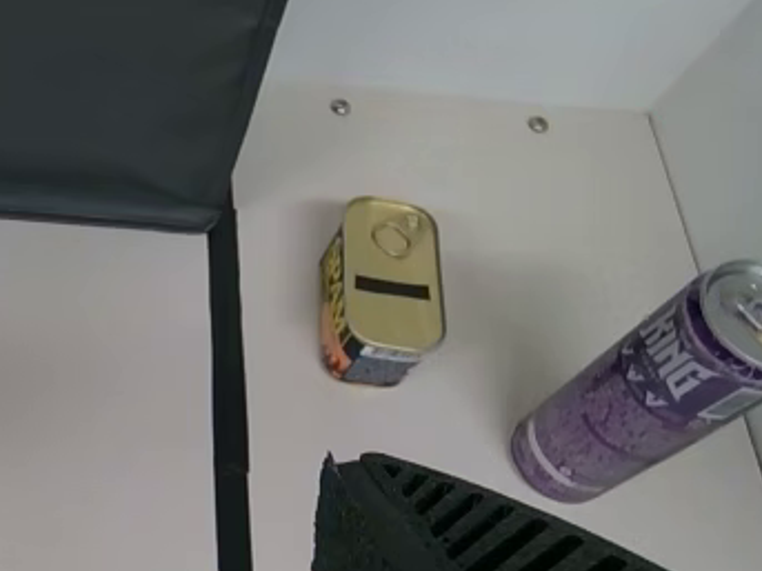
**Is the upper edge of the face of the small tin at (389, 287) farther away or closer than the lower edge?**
farther away

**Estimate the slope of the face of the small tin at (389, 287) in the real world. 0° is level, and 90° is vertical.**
3°

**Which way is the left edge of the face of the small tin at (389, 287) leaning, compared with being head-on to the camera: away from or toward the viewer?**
toward

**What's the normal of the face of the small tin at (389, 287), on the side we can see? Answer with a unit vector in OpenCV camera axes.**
x=0.30, y=-0.56, z=-0.77

